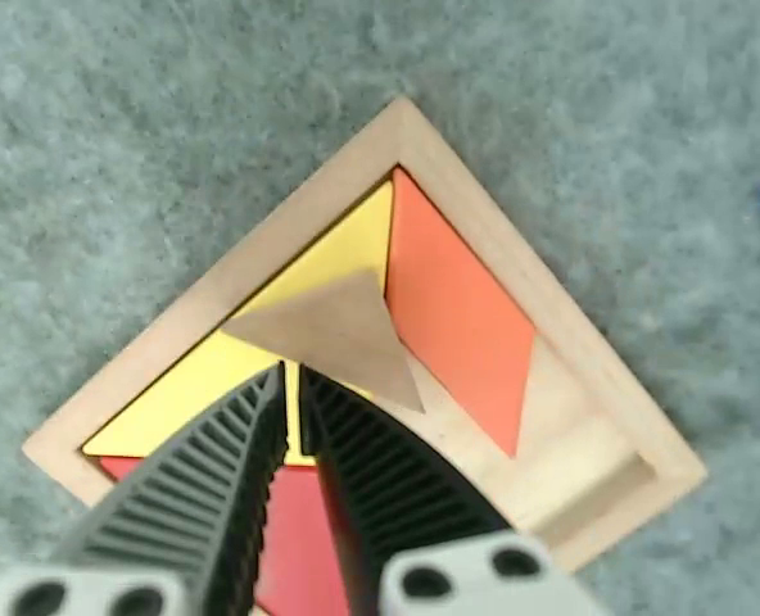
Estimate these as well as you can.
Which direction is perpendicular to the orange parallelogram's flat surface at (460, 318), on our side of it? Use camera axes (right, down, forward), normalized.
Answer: (0.10, 0.33, -0.94)
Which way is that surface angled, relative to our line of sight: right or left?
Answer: right
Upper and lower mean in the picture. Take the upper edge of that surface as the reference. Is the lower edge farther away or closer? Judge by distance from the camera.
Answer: farther away
